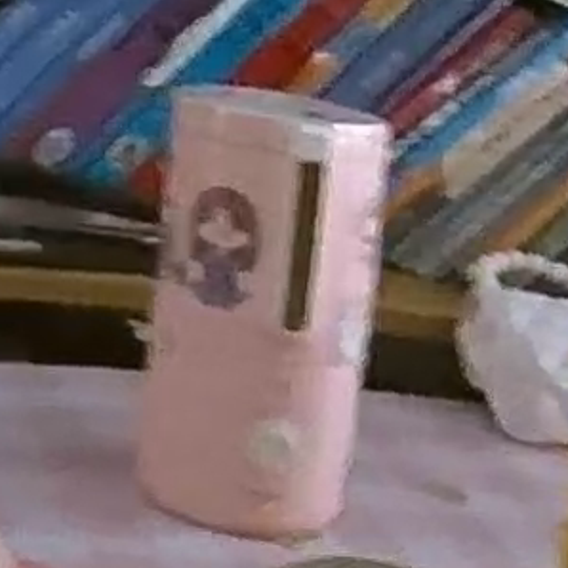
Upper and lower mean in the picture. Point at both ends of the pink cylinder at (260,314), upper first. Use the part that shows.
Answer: (287,96) and (225,532)
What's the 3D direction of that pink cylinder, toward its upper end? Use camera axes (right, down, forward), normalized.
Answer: (0.16, -0.96, -0.24)
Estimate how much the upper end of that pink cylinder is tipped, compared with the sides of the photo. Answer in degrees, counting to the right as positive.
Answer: 8
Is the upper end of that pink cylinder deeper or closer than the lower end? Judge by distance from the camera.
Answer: closer
